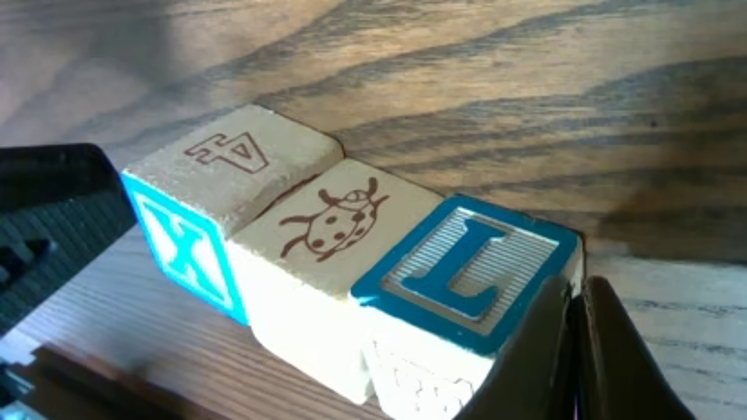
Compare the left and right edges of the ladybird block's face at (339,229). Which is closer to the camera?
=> Right.
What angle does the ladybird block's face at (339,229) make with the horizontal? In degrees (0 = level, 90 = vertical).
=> 89 degrees.
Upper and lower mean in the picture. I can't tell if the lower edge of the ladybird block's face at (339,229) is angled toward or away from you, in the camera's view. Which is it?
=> Toward.
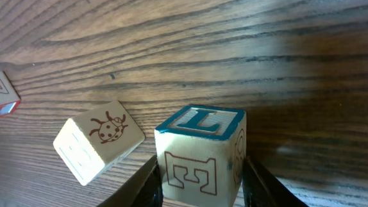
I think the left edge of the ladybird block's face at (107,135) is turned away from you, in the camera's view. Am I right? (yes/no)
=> No.
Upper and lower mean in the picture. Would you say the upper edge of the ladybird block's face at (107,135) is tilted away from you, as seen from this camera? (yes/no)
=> Yes.
